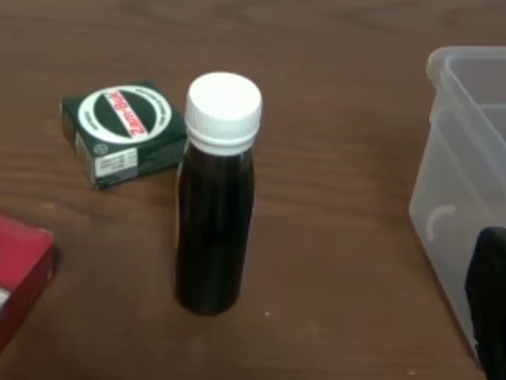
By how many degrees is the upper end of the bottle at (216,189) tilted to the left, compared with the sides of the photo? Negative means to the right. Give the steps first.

Ends: upper (224,73); lower (206,314)
Result: -4

